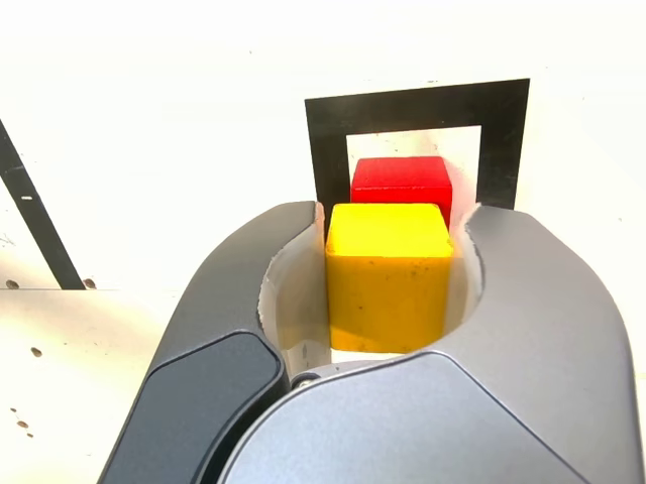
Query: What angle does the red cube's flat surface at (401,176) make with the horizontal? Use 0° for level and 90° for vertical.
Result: 90°
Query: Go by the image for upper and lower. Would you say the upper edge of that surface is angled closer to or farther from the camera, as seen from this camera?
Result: Farther
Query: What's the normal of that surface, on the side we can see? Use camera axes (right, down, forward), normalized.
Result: (-0.08, -0.87, -0.48)
